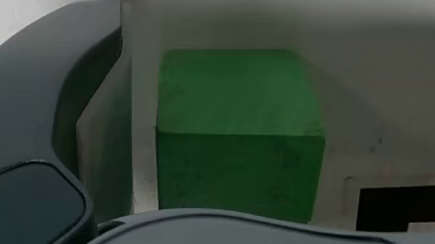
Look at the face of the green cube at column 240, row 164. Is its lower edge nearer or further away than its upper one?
Further away.
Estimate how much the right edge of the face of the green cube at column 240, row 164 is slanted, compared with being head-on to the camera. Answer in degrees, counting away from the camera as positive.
7
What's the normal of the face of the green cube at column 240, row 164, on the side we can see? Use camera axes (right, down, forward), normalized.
(0.06, 0.54, -0.84)
